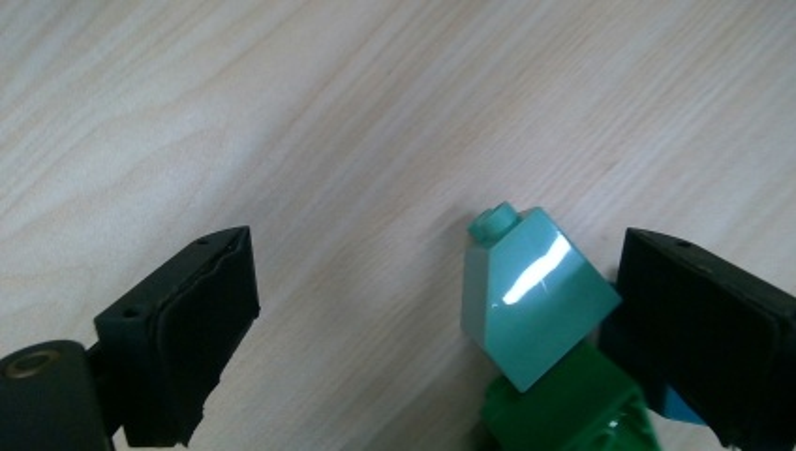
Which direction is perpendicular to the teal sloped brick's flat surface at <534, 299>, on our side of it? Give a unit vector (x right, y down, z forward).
(0.00, -0.07, -1.00)
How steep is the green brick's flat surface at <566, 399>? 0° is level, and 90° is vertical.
38°
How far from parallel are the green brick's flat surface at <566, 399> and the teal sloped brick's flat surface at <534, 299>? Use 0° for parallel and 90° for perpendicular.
37°
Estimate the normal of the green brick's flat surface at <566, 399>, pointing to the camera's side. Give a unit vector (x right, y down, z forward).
(-0.47, -0.43, -0.77)
